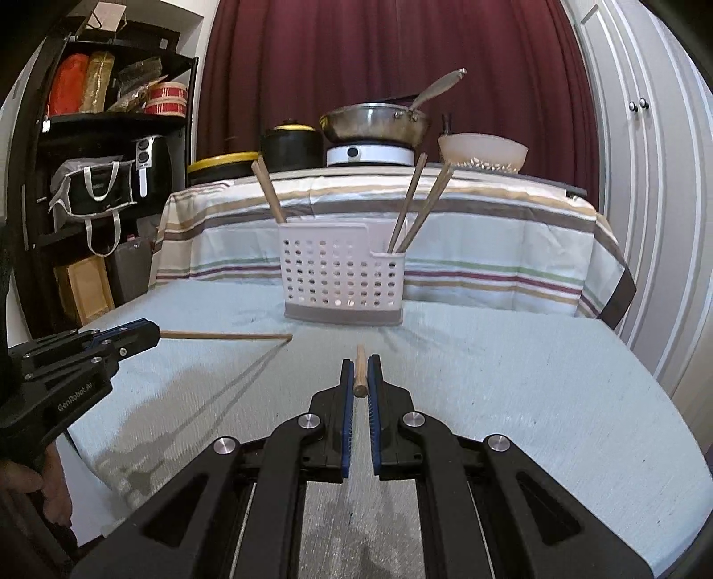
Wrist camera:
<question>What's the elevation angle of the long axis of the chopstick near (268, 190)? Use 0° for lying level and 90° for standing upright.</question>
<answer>68 degrees</answer>
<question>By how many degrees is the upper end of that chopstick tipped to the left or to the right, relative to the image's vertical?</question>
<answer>22 degrees to the left</answer>
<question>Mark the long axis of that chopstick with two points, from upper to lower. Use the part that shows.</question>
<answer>(255, 157) and (282, 223)</answer>
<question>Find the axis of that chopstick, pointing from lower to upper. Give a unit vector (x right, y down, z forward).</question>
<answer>(-0.37, -0.90, -0.25)</answer>
